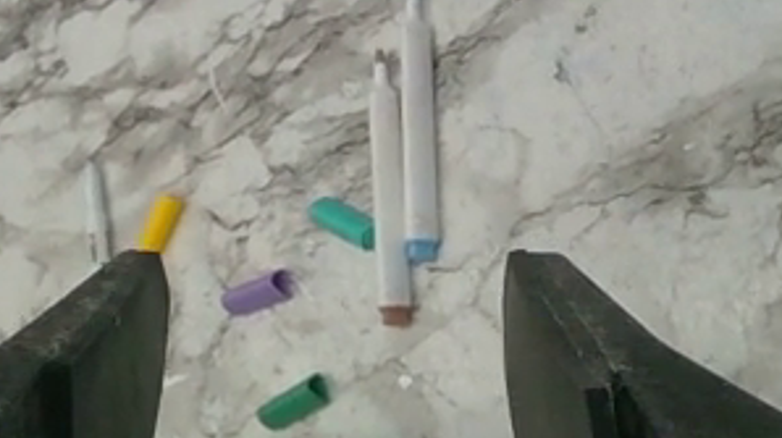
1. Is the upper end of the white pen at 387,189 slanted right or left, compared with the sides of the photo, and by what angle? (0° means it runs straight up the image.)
left by 3°
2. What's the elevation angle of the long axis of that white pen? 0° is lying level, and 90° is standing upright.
1°
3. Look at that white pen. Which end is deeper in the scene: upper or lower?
upper
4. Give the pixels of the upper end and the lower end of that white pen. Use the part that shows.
381,53 and 394,326
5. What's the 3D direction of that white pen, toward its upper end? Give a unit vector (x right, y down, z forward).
(-0.05, -0.98, 0.21)
